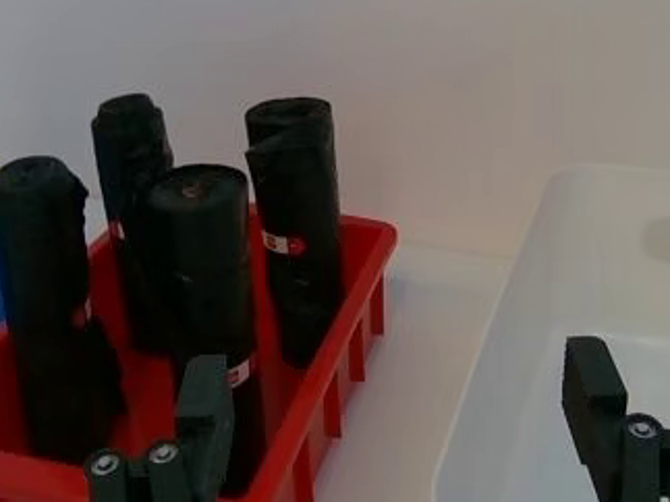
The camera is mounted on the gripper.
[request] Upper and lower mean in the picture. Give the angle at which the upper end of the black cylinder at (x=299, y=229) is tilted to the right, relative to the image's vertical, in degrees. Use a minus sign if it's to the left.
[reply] -6
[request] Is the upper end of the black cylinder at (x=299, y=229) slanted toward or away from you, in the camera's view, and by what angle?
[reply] 30° toward
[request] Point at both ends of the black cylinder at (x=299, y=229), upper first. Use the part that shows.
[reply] (x=285, y=98) and (x=315, y=365)
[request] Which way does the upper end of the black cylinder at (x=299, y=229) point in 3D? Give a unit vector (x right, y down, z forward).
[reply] (-0.08, -0.85, -0.52)
